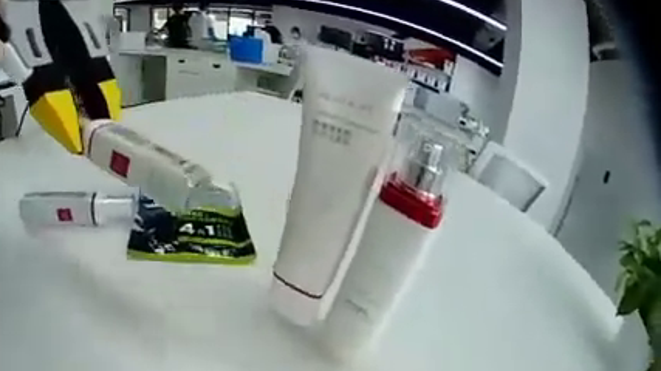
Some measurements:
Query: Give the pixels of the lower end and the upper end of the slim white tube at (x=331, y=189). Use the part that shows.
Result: (x=287, y=320) and (x=358, y=56)
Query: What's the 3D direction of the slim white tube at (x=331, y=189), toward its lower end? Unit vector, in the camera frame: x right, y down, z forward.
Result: (-0.28, 0.92, 0.27)
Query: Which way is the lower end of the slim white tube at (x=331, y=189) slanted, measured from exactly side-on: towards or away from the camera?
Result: Away from the camera.
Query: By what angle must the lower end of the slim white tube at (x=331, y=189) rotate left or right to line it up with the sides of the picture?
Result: Turn it 15° right.
